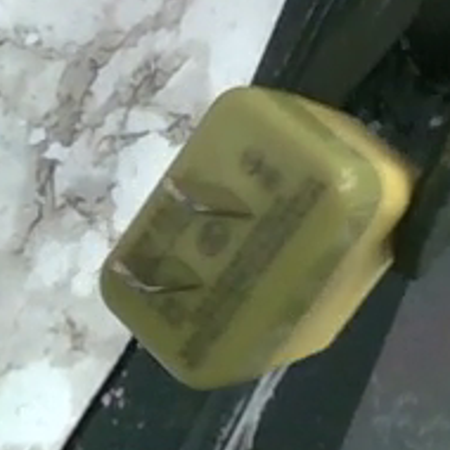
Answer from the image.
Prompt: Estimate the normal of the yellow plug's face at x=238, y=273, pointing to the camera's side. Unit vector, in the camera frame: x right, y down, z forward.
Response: x=-0.39, y=0.22, z=-0.90

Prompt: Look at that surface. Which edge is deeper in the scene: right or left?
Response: left

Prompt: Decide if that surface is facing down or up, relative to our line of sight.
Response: down

